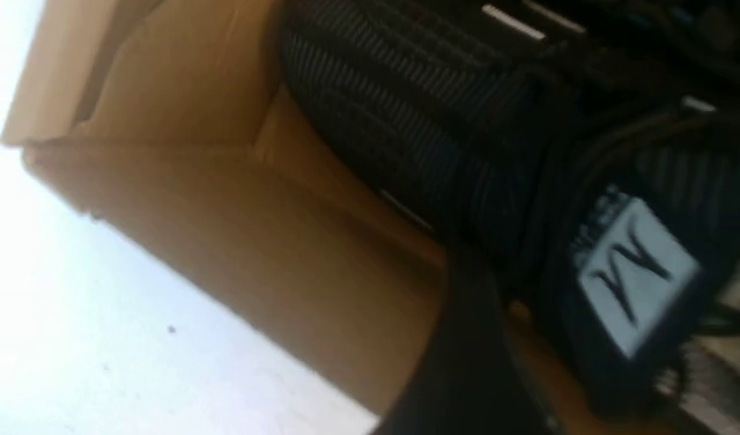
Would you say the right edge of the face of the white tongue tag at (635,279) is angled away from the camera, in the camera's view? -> No.
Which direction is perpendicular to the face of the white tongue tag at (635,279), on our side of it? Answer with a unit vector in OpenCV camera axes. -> [-0.88, -0.08, -0.47]
